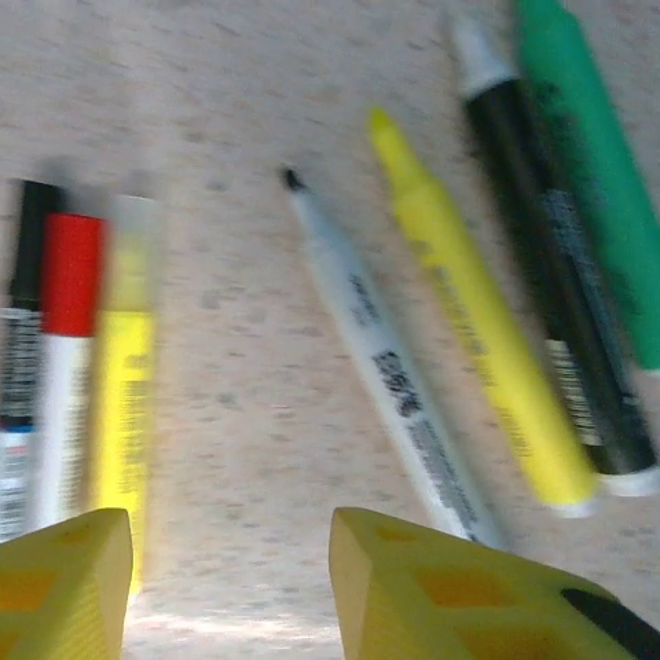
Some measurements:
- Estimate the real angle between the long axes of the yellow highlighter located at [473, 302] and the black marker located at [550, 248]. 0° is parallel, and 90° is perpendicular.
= 8 deg
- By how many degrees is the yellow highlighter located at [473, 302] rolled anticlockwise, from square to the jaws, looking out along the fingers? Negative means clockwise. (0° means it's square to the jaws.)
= 29
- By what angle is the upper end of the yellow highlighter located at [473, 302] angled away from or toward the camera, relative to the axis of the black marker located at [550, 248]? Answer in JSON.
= {"direction": "none", "degrees": 0}
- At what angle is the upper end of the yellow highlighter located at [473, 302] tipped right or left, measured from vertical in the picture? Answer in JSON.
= {"direction": "left", "degrees": 28}
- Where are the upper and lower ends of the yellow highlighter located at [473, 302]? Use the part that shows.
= [371, 111] and [585, 516]
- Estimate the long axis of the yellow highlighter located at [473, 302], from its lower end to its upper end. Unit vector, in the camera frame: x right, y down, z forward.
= x=-0.44, y=-0.90, z=0.01
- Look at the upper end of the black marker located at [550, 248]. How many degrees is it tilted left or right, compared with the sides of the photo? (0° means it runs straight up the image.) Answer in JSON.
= {"direction": "left", "degrees": 20}
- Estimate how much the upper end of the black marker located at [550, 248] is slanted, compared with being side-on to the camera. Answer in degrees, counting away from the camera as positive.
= 0
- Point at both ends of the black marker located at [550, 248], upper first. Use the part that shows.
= [463, 12] and [640, 495]
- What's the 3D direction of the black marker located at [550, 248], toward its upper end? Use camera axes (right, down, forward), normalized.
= x=-0.32, y=-0.95, z=-0.01
